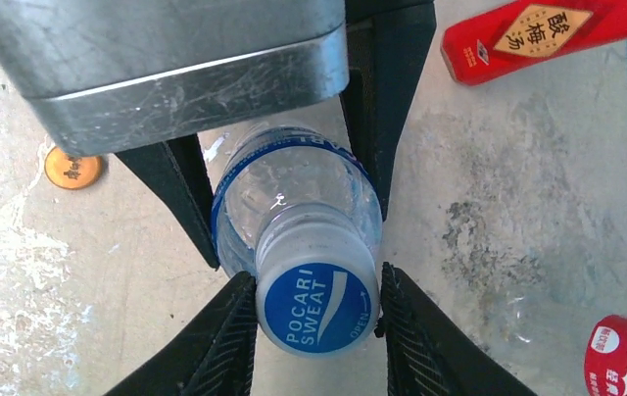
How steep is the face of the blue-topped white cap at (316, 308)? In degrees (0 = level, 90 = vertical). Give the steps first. Normal (right, down, forward): [0.10, 0.33, -0.94]
Up: [0.42, 0.06, -0.90]
Result: 25°
